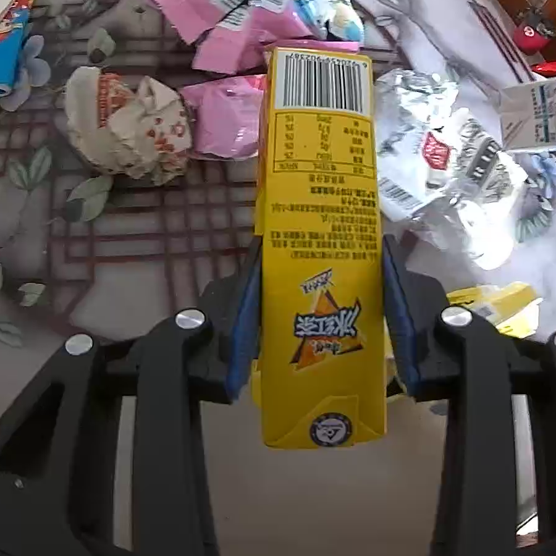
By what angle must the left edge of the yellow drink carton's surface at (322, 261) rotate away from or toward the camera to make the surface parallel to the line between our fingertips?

Turn it away from the camera by 10 degrees

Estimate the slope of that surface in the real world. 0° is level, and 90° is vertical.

14 degrees

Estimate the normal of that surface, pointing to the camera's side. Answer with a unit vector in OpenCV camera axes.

[0.06, -0.04, -1.00]

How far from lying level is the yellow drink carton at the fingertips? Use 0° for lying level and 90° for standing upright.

10 degrees

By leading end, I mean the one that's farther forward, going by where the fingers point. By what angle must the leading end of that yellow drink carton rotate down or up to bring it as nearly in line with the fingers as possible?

Turn it down by 53 degrees

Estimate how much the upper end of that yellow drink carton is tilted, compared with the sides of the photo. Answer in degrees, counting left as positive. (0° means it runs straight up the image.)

2

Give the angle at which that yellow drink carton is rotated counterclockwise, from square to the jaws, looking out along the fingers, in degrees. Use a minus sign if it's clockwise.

2

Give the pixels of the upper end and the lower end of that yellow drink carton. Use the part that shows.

(312, 45) and (324, 450)

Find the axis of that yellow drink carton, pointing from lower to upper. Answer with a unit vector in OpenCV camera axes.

[-0.01, -1.00, 0.04]

